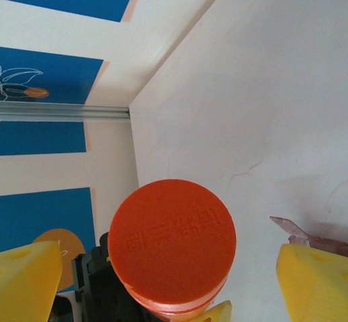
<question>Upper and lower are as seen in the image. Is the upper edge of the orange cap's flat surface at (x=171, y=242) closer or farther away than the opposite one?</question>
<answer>farther away</answer>
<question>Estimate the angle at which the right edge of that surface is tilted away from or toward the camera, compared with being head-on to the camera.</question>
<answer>6° toward the camera</answer>
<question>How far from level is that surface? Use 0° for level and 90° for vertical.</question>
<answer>63°</answer>
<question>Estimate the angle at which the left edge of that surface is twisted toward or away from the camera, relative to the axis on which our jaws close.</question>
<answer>7° away from the camera</answer>
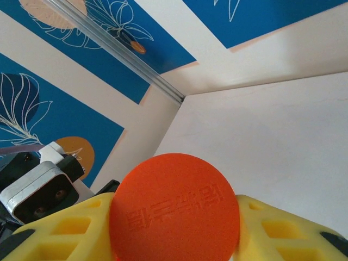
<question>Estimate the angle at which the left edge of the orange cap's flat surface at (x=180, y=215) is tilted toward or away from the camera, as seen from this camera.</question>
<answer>2° toward the camera</answer>
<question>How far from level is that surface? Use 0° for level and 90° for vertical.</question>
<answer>51°</answer>
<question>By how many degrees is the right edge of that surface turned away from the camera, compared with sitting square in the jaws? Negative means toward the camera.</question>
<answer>0</answer>
